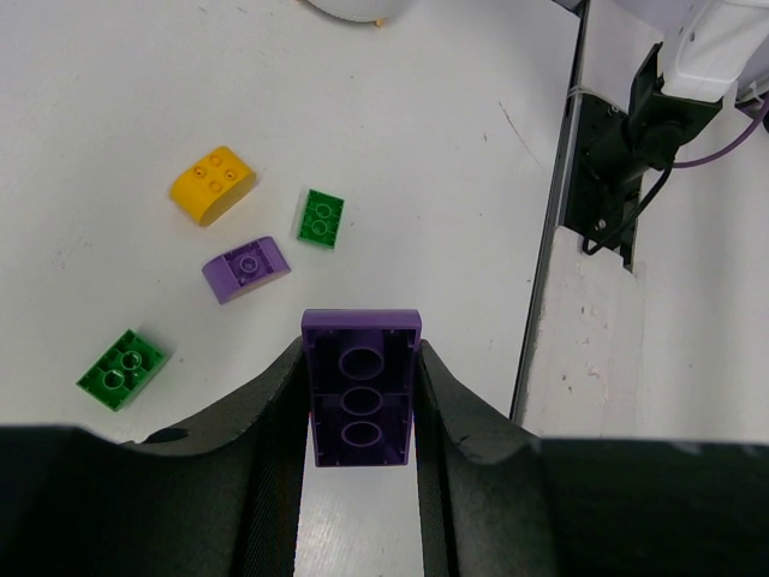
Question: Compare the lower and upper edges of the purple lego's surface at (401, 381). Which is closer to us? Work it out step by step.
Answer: Normal (right, down, forward): [0.05, 0.53, -0.85]
Result: upper

